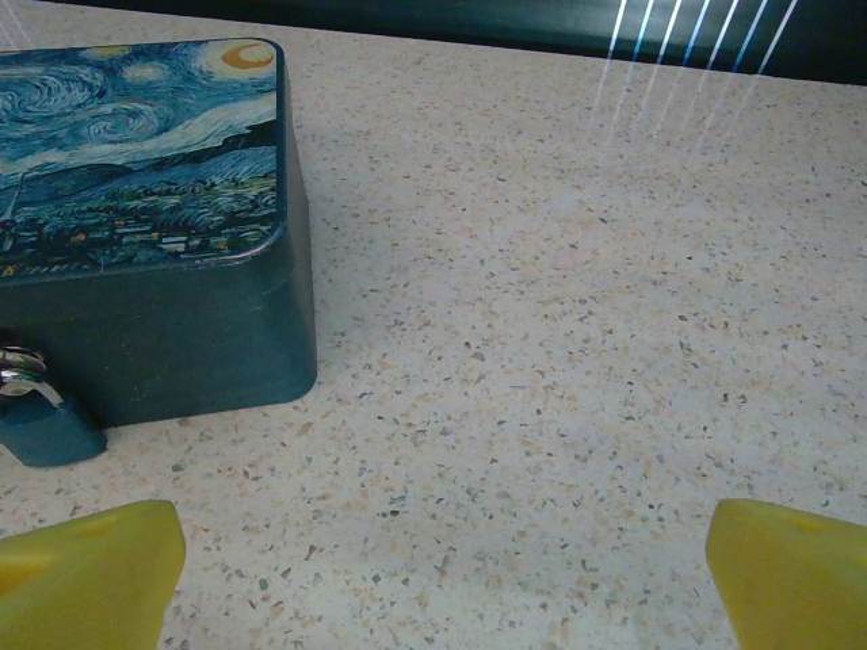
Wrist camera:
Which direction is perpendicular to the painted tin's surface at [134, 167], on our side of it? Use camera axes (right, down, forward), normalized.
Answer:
x=0.02, y=-0.62, z=-0.78
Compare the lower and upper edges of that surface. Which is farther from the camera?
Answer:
Upper.
